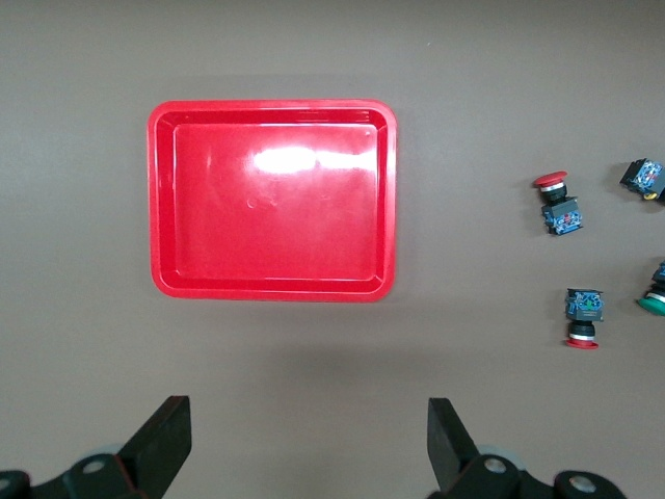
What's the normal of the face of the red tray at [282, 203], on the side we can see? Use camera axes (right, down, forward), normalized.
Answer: x=-0.06, y=0.09, z=-0.99
